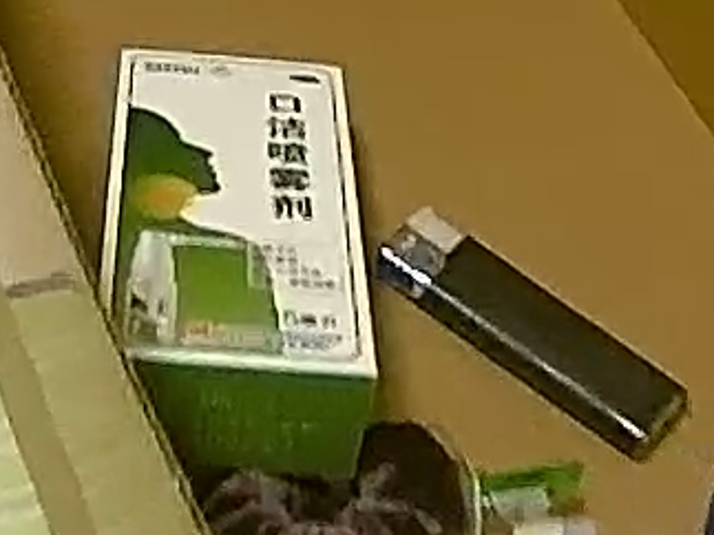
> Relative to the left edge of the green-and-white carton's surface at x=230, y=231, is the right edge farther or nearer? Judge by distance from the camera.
farther
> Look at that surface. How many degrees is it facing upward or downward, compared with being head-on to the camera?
up by 53 degrees
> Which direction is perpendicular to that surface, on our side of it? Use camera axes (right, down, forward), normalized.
(0.14, -0.78, -0.61)
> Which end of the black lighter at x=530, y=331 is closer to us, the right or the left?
right
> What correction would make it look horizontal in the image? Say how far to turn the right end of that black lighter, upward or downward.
turn it up by 36 degrees
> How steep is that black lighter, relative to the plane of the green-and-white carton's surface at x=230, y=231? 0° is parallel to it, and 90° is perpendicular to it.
10 degrees
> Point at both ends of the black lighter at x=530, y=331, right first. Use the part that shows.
x=668, y=432 and x=392, y=230
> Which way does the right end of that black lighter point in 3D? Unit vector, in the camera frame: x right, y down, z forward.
(0.77, 0.58, -0.28)
